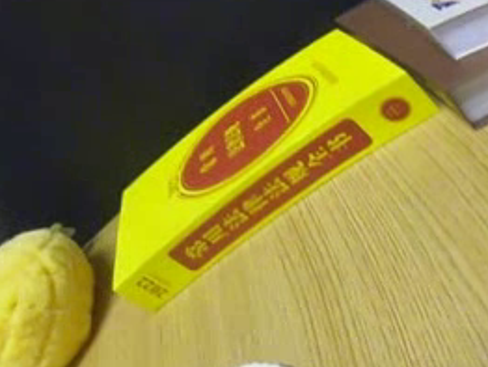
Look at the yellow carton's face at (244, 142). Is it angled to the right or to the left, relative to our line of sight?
left
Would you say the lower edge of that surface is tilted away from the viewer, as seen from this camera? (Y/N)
N
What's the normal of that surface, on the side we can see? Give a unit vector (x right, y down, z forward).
(-0.69, -0.61, -0.38)
